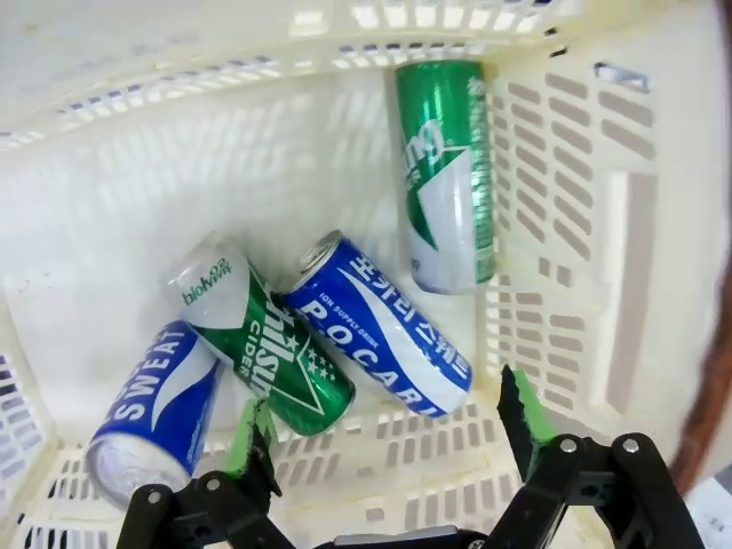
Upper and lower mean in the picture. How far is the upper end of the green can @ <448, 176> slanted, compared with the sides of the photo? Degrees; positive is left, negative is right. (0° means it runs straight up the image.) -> 4
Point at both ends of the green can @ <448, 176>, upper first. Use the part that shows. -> <438, 59> and <454, 293>
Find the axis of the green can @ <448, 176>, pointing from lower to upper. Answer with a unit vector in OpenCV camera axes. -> [-0.10, -0.95, -0.28]
